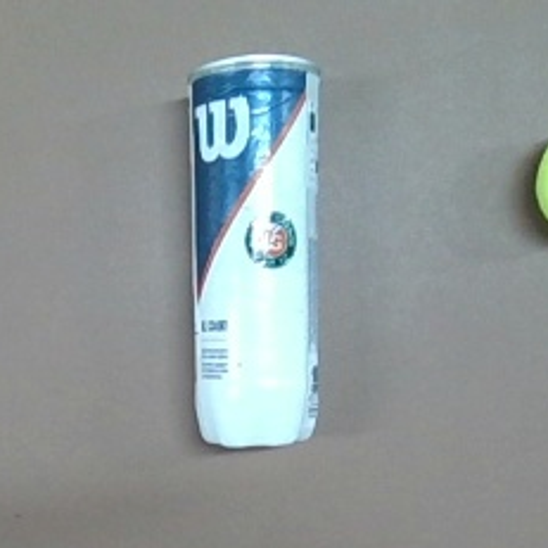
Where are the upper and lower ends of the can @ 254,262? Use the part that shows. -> 247,56 and 260,445
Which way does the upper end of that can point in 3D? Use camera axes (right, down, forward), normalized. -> (-0.05, -1.00, 0.06)
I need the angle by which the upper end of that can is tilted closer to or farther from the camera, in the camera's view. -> 4° farther.
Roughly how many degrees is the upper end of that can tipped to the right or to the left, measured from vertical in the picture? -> 2° left.
